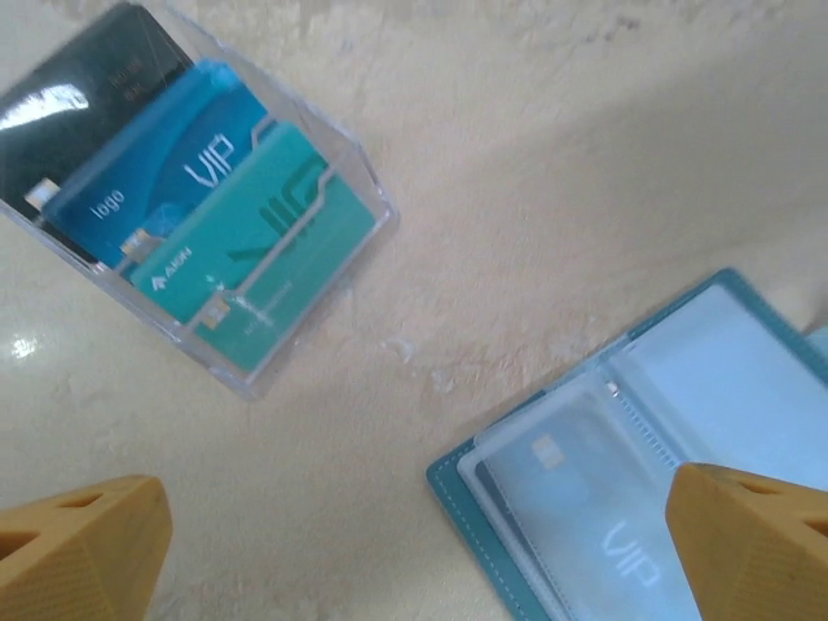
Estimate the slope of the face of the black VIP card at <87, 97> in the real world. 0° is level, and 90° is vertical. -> 43°.
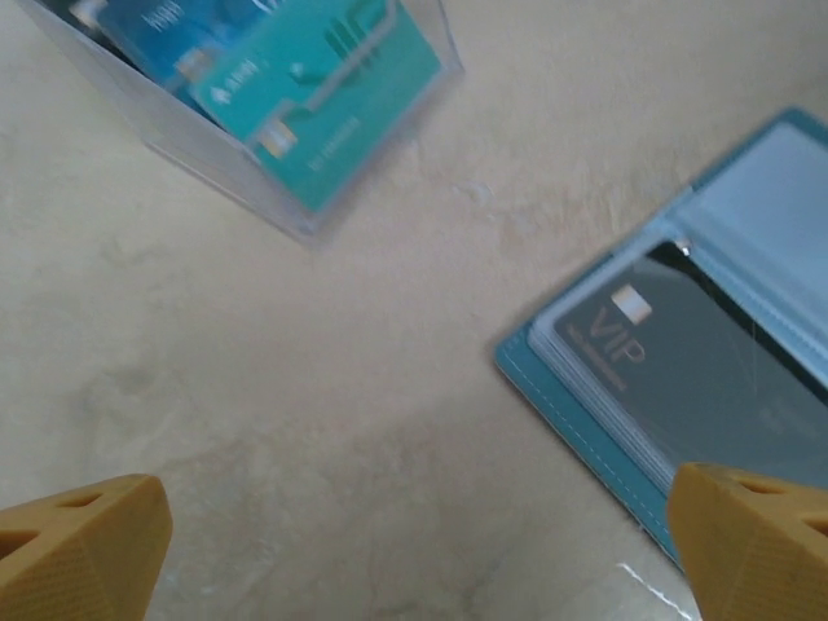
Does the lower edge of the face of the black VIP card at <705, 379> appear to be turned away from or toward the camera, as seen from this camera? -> Toward the camera.
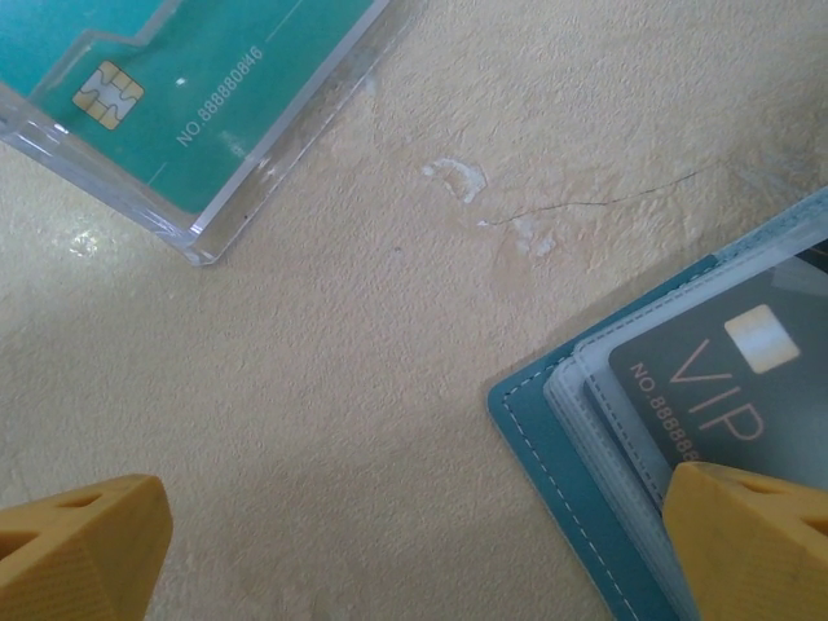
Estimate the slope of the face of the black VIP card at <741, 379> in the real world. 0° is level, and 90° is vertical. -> 4°.
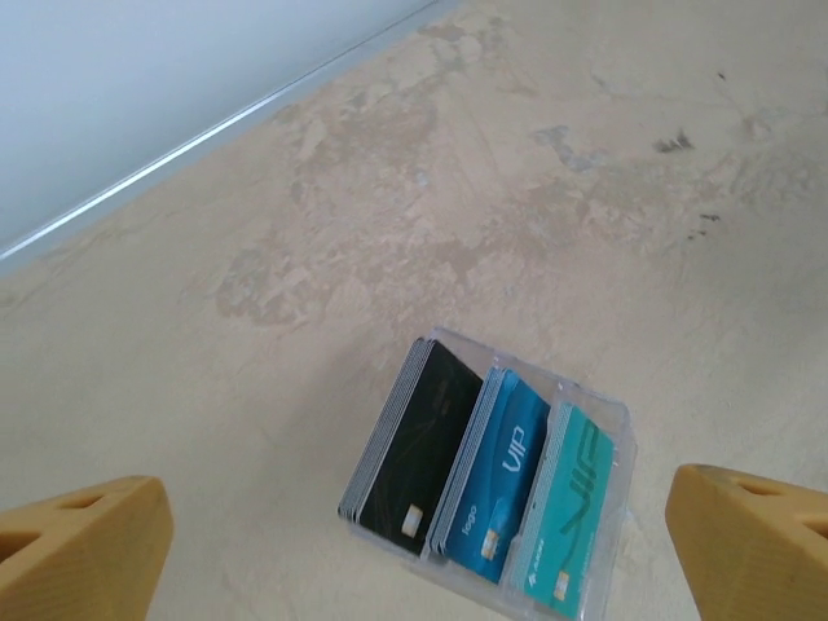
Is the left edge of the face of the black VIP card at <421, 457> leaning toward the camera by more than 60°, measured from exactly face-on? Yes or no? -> No.
